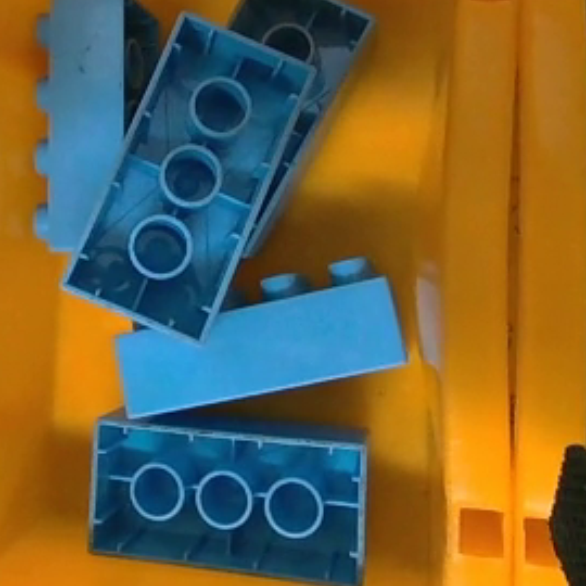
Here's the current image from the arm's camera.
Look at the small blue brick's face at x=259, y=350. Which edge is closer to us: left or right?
the right edge
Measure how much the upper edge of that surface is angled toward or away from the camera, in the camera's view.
6 deg toward the camera
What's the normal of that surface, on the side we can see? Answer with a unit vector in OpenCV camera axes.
(-0.15, 0.03, -0.99)
